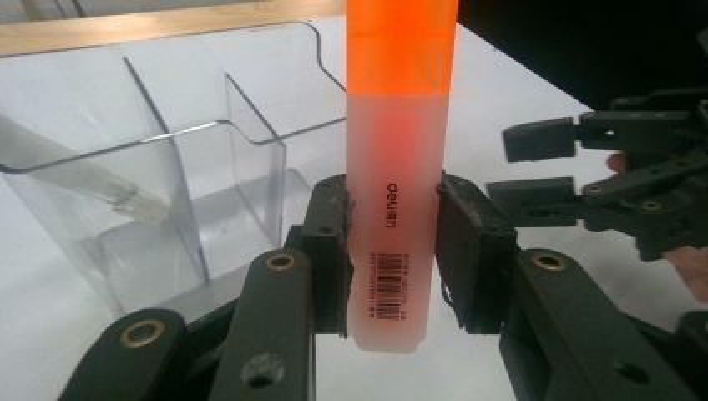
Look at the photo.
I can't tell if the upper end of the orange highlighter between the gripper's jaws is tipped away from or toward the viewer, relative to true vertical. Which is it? Away.
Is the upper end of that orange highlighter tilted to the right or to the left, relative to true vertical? Left.
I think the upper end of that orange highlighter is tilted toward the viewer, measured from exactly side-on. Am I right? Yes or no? Yes.
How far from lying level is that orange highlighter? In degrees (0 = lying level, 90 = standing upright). 57°.
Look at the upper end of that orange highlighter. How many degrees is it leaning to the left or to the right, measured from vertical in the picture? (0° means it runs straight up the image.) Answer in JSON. {"direction": "right", "degrees": 2}
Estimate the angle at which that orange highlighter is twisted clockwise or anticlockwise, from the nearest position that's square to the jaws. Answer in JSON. {"direction": "none", "degrees": 0}
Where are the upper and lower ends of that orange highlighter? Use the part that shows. (x=398, y=0) and (x=388, y=351)
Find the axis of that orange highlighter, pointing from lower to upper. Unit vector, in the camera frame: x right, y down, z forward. (0.00, -0.96, -0.29)
